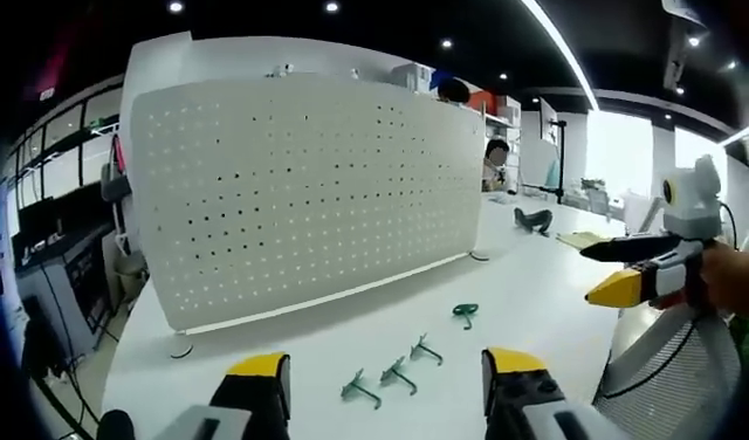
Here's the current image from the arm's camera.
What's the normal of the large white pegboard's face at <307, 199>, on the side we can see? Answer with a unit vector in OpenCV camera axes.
(0.54, 0.21, -0.82)
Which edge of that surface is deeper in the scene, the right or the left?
right
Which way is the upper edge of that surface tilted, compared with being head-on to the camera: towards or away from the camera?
towards
